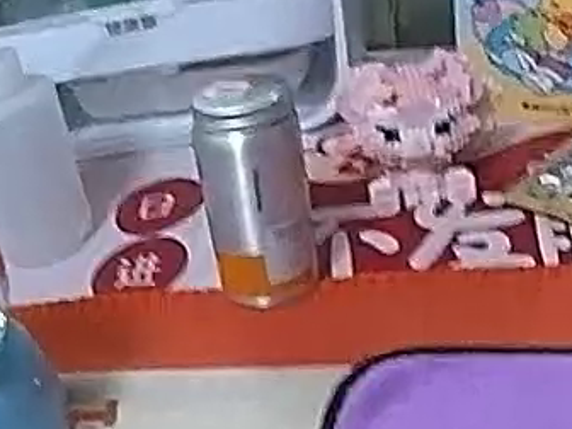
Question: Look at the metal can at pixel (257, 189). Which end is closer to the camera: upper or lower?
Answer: The upper end

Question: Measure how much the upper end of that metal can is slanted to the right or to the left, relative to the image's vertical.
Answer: To the left by 9 degrees

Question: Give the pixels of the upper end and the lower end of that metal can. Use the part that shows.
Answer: (239, 75) and (277, 304)

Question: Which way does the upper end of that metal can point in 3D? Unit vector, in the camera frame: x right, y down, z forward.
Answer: (-0.15, -0.89, -0.42)

